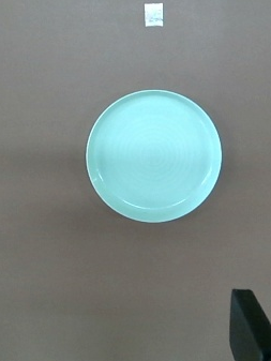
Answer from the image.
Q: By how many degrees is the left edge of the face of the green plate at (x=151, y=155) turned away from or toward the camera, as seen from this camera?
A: 2 degrees toward the camera
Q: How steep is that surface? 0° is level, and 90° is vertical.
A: 0 degrees
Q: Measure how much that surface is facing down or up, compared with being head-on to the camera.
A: 12 degrees down
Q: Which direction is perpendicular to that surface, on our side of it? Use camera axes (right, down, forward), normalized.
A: [0.00, 0.26, -0.96]
